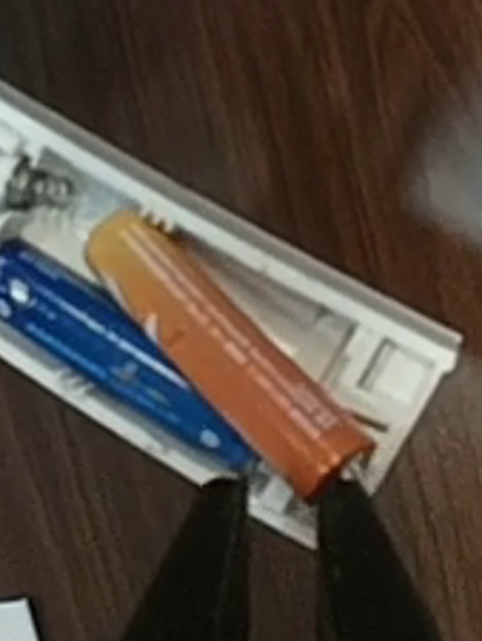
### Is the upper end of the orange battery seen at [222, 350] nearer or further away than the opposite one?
further away

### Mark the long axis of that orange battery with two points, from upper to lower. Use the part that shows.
[106, 220] and [343, 476]

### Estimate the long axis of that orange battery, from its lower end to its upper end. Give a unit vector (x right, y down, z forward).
[-0.64, -0.68, 0.35]

